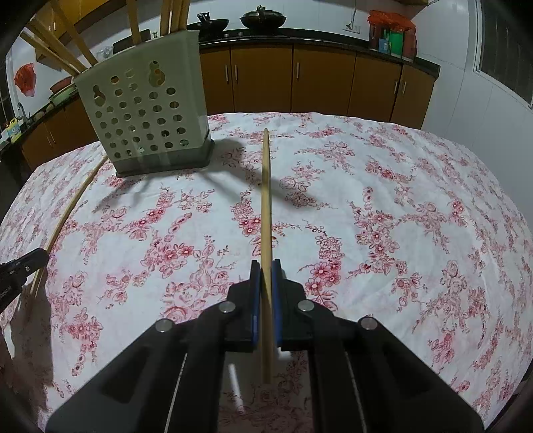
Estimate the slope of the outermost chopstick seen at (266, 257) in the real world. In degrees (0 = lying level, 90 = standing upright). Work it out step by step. Ends: upper (266, 128); lower (267, 383)
Axis, lower to upper (right, down, forward): [0.00, -0.75, 0.66]
Up: [0.00, -0.65, -0.76]
Result: 1°
